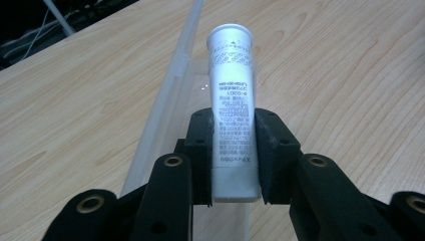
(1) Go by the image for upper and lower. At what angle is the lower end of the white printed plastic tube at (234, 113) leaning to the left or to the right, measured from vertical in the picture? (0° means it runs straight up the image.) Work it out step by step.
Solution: Ends: lower (237, 201); upper (229, 24)
Result: 3 degrees right
